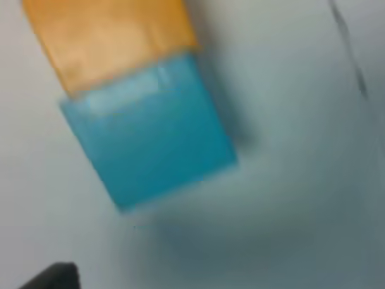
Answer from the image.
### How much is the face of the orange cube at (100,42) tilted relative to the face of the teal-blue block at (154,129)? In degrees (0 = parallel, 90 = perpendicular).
0 degrees

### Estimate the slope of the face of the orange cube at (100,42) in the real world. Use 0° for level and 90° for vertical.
1 degree

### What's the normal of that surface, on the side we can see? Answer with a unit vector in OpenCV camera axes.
(-0.01, 0.18, -0.98)

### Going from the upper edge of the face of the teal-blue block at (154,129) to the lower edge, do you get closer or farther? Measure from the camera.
farther

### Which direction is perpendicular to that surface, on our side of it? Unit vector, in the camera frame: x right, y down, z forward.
(-0.01, 0.18, -0.98)

